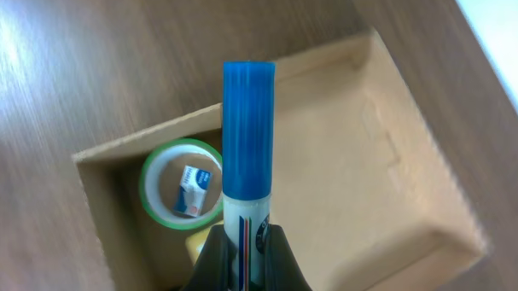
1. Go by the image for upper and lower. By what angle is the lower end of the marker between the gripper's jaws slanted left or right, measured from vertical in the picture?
0°
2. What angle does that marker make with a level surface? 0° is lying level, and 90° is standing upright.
18°
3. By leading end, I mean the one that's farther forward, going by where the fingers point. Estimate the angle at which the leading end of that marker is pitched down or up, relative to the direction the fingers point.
Up by 72°
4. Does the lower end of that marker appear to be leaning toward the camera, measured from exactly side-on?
No
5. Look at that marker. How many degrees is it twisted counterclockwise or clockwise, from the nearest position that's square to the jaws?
0°
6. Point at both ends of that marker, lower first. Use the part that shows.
column 246, row 290 and column 245, row 61
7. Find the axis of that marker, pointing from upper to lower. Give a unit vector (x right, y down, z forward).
[-0.01, 0.99, 0.15]
